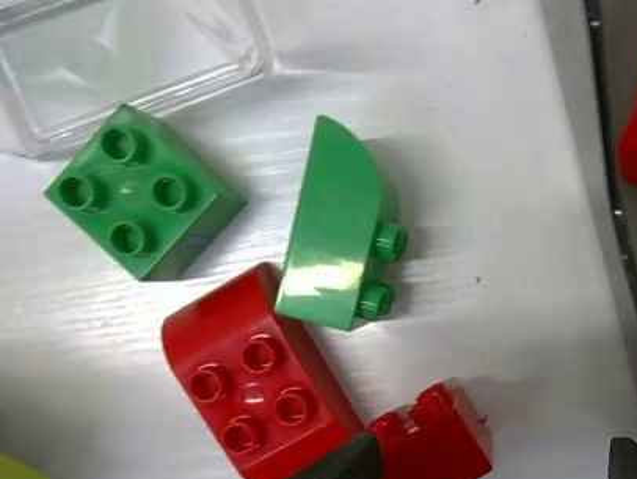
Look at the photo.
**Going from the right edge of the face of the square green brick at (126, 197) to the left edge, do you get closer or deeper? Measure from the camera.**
Deeper.

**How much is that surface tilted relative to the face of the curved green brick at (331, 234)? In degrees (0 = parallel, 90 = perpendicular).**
1°.

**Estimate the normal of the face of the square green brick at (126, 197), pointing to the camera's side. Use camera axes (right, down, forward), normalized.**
(-0.24, -0.06, -0.97)

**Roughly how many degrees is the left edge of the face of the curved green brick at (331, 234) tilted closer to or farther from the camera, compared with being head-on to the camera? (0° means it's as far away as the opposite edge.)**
Farther by 14°.

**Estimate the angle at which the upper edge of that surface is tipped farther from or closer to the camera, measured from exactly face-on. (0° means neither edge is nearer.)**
Farther by 4°.

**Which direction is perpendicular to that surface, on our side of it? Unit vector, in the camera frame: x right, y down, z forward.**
(-0.25, -0.05, -0.97)

